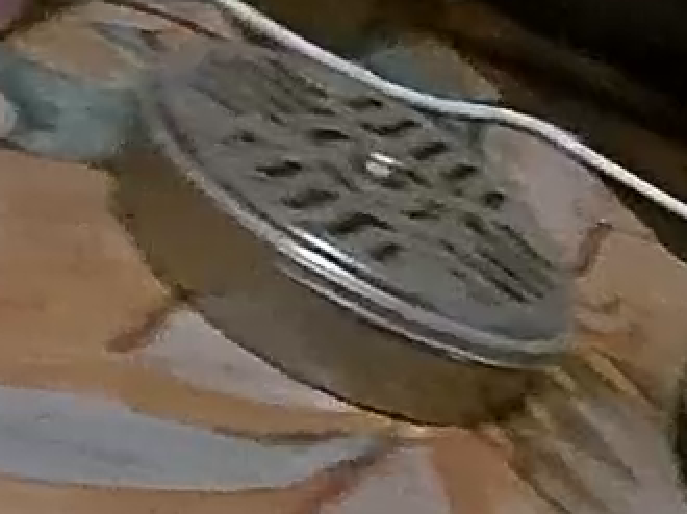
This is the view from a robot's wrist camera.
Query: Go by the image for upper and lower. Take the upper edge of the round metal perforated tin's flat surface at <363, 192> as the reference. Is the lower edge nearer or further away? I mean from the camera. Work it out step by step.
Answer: Normal (right, down, forward): [0.48, -0.76, -0.44]
Result: Nearer.
